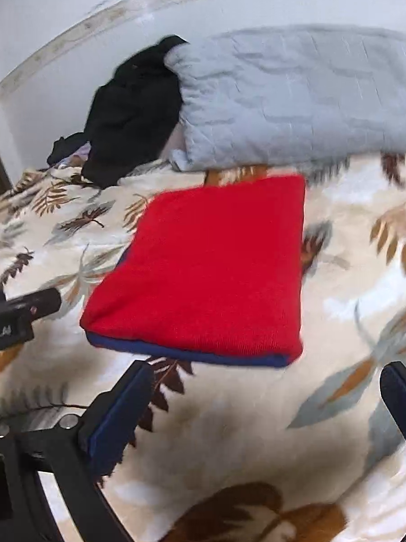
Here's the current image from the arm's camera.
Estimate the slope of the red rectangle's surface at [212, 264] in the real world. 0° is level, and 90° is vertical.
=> 5 degrees.
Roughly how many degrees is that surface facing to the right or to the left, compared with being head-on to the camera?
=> 13 degrees to the left.
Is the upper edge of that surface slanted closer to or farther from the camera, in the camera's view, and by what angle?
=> 45 degrees farther from the camera.
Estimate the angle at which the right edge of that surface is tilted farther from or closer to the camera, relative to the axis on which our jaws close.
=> 2 degrees closer to the camera.
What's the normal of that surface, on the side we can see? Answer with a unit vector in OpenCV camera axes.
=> [-0.19, -0.68, -0.70]
